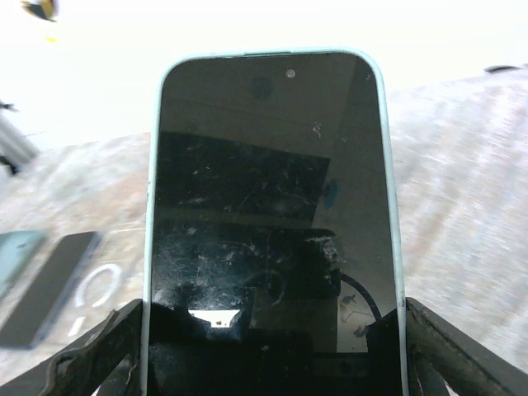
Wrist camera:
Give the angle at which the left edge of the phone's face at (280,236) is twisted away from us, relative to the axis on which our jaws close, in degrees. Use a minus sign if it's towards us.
0

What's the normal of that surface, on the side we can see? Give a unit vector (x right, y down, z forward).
(-0.02, -0.22, -0.98)

